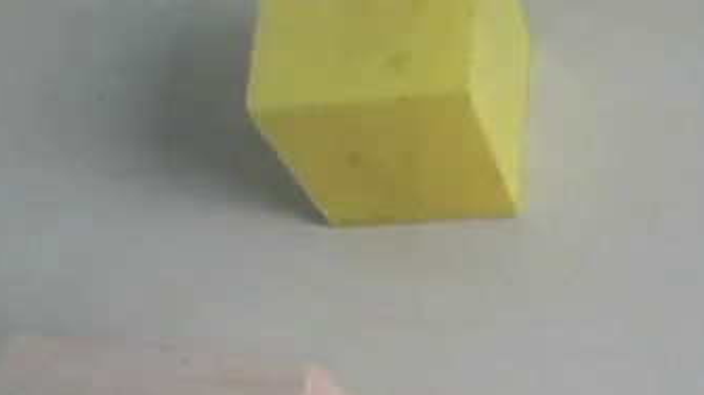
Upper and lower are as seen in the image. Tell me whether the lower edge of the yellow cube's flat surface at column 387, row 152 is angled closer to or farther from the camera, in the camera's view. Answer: farther
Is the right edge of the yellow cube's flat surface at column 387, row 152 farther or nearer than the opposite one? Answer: nearer
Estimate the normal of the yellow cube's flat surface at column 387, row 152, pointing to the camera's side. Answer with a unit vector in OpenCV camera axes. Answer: (-0.13, 0.85, -0.52)
